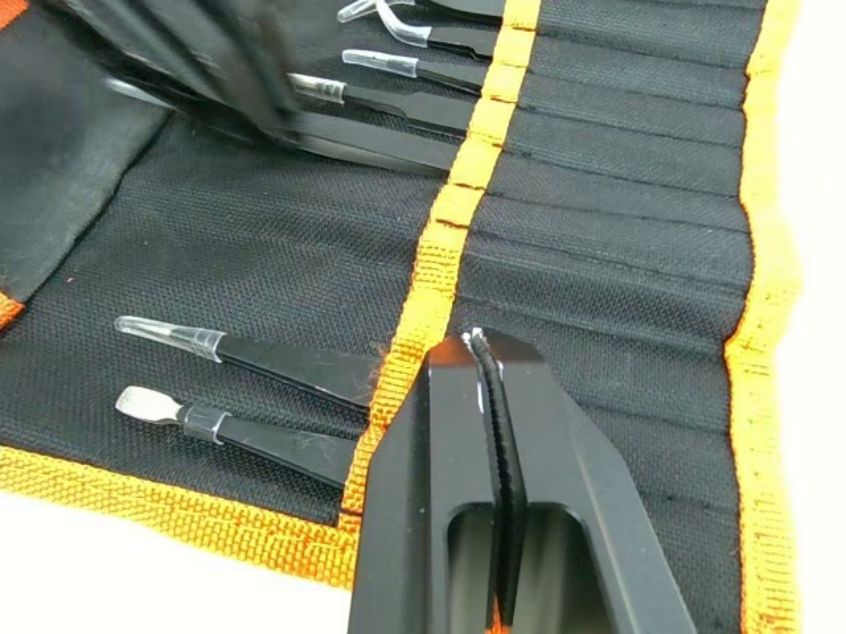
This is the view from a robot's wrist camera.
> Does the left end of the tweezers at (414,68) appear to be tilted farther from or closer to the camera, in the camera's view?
farther
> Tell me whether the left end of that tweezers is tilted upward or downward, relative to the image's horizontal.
up
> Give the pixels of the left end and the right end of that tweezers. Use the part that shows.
(342,53) and (484,82)
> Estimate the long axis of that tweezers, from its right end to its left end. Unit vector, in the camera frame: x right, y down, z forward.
x=-0.94, y=-0.28, z=0.17
